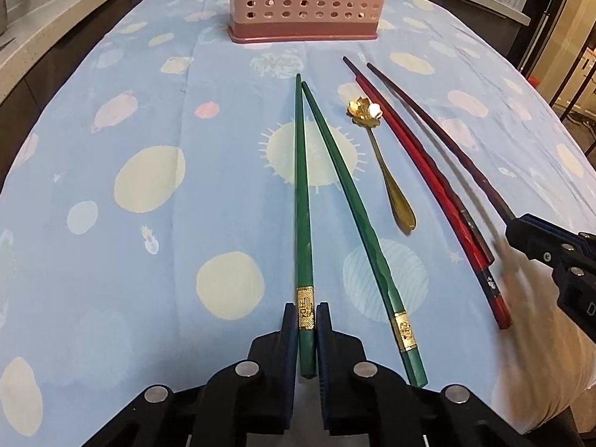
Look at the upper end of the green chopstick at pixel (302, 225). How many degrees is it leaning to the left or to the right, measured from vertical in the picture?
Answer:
to the left by 2 deg
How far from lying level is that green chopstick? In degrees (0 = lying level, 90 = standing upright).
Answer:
4 deg
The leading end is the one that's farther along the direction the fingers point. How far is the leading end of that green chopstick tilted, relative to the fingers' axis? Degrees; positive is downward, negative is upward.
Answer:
-41
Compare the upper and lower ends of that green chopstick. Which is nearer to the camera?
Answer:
the lower end
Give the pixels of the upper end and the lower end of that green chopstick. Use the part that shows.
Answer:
(297, 73) and (308, 378)
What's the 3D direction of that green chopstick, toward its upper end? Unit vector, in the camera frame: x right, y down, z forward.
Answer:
[-0.02, -0.81, 0.58]
